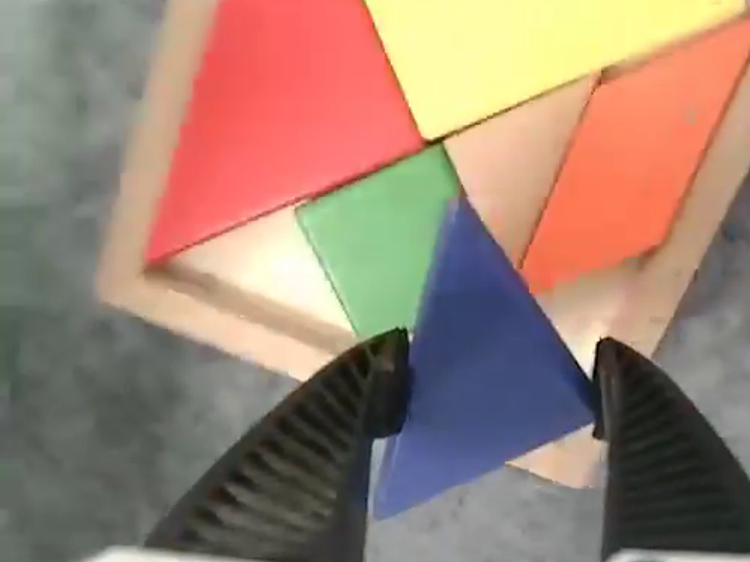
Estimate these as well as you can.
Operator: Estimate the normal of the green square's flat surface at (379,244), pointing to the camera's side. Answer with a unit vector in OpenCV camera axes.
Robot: [-0.26, 0.29, -0.92]
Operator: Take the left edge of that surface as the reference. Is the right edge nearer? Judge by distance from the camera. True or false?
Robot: true
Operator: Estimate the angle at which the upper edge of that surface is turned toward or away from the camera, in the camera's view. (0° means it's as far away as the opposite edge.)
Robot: toward the camera by 14°
